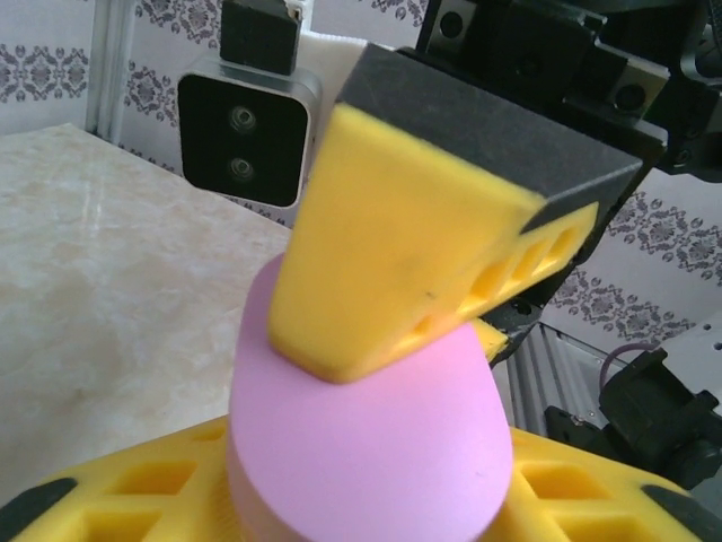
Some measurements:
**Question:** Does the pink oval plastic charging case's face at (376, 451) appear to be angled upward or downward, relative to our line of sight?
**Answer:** up

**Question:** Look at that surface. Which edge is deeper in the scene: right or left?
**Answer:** right

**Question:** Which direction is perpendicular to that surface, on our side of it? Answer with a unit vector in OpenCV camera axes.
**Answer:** x=0.16, y=-0.73, z=-0.66

